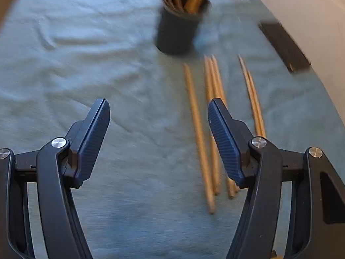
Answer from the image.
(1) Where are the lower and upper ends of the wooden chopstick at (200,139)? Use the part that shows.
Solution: (212,213) and (185,63)
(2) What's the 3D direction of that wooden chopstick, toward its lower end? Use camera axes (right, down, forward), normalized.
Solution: [0.11, 0.92, -0.37]
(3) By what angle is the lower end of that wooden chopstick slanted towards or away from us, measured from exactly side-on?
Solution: 21 deg towards us
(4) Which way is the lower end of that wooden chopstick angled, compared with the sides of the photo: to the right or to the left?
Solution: to the right
